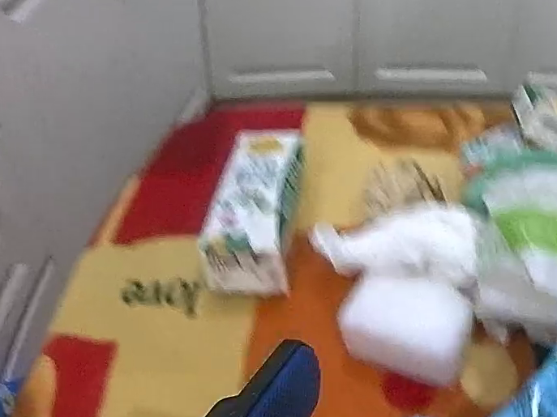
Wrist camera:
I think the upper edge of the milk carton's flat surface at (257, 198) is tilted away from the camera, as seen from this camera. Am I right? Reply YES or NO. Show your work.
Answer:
Normal (right, down, forward): [-0.13, -0.77, -0.62]
Result: YES
